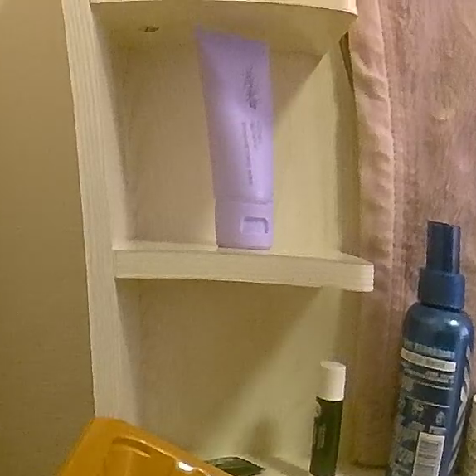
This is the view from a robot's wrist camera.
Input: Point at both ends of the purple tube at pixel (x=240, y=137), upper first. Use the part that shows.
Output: (x=229, y=27) and (x=245, y=248)
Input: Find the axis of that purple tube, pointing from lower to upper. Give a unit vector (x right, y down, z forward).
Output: x=0.01, y=-1.00, z=0.05
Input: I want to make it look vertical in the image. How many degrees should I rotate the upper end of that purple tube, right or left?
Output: turn it 4° right
